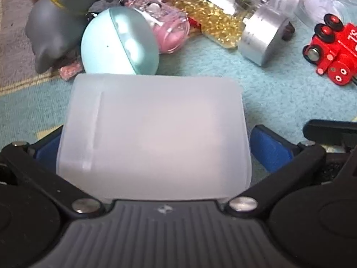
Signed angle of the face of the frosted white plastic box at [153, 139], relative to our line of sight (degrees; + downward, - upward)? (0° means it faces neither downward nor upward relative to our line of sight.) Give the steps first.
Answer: Normal (right, down, forward): (0.11, -0.36, -0.93)
Result: -20
